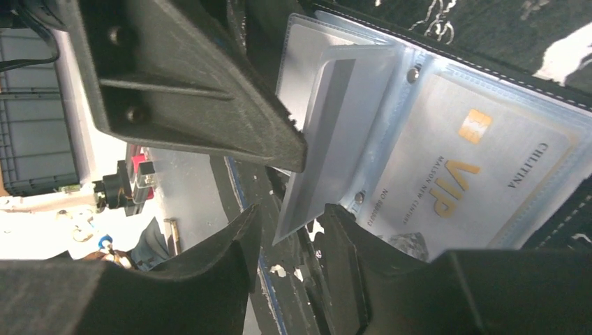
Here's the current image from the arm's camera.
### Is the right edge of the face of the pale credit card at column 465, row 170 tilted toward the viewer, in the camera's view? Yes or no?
yes

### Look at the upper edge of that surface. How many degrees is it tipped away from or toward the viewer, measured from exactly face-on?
toward the viewer by 9 degrees

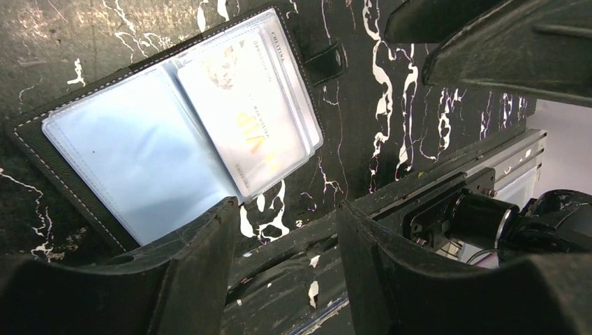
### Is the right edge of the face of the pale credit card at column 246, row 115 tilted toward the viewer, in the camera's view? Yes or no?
no

